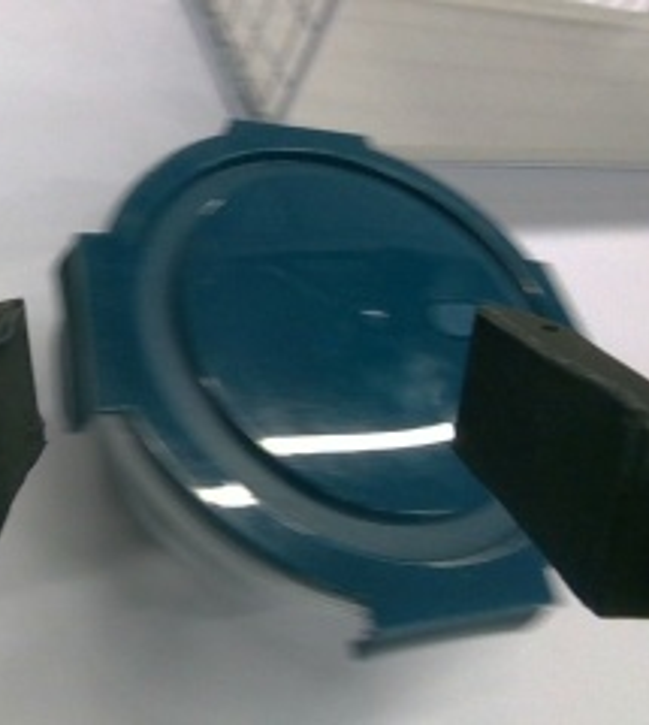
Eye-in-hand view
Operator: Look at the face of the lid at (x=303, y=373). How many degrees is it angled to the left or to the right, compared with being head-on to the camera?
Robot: 27° right
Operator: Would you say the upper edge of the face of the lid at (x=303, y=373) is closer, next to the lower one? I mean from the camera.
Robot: no
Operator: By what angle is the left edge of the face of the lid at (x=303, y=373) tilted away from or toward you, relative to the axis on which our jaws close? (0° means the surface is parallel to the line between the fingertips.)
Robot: 16° toward
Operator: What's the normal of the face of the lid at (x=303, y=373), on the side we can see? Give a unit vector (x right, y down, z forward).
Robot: x=0.42, y=-0.49, z=-0.76
